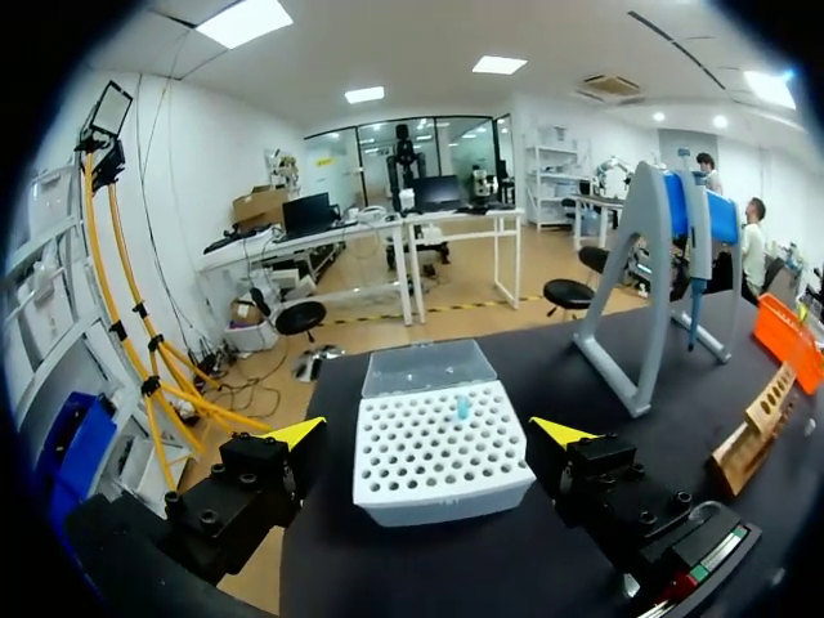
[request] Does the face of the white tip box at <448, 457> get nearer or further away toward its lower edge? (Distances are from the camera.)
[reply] Nearer
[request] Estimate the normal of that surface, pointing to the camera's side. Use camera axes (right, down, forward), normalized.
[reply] [-0.09, -0.88, -0.47]
